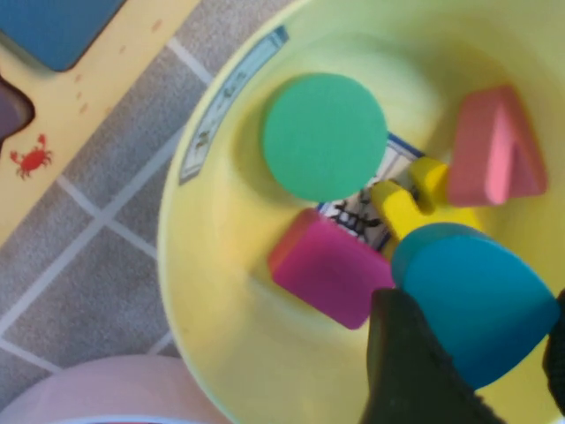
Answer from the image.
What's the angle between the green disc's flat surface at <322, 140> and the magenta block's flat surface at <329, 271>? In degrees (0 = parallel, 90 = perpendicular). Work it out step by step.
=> Normal (right, down, forward): [0.09, 0.27, -0.96]
Other normal: [0.09, 0.27, -0.96]
Result: 0°
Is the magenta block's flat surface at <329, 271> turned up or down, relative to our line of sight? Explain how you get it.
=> Normal (right, down, forward): [0.09, 0.27, -0.96]
Result: down
